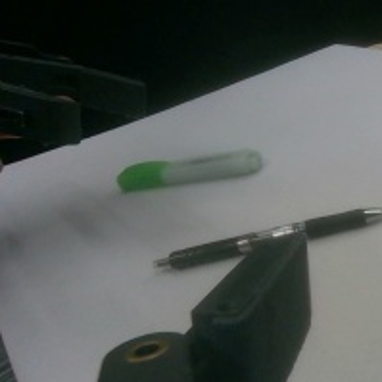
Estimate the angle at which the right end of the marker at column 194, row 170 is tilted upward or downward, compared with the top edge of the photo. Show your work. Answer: Ends: right column 262, row 161; left column 116, row 180
Result: Up by 8 degrees
